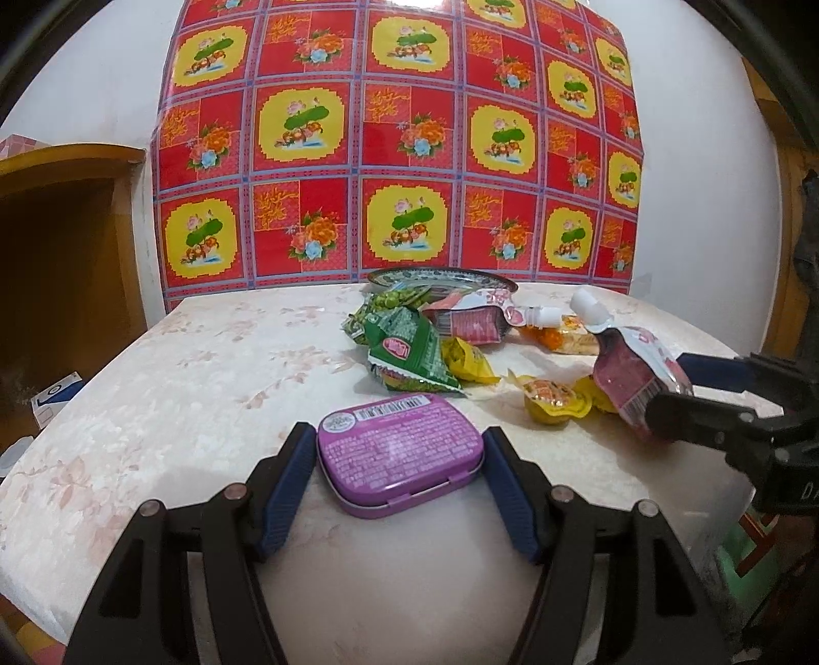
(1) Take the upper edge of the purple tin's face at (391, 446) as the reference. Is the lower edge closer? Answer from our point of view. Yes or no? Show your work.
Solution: Normal (right, down, forward): (0.04, -0.88, -0.47)
Result: yes
